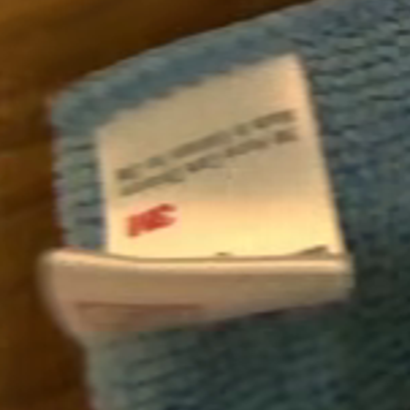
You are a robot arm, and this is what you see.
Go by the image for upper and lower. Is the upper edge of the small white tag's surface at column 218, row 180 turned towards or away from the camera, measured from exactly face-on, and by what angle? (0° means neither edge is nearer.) Away from the camera by 12 degrees.
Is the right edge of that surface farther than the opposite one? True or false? False.
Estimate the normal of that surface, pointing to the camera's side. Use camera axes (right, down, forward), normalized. (-0.23, -0.18, -0.96)
